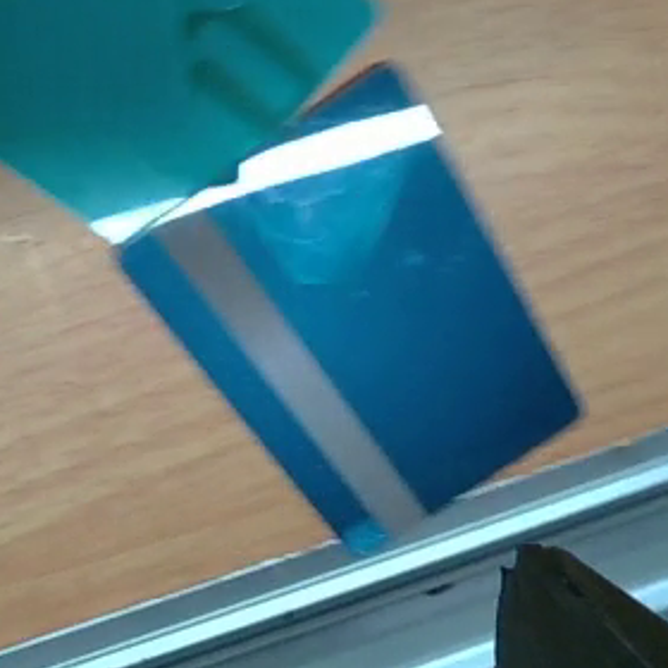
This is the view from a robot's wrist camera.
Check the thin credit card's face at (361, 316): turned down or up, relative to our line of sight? down
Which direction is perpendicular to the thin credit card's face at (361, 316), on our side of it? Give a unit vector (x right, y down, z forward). (0.31, 0.47, -0.83)
